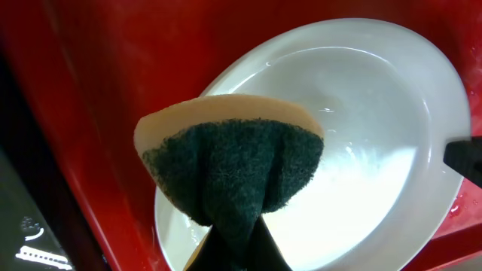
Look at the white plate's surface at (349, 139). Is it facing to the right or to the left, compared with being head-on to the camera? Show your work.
Normal (right, down, forward): (0.21, 0.34, -0.92)
Result: right

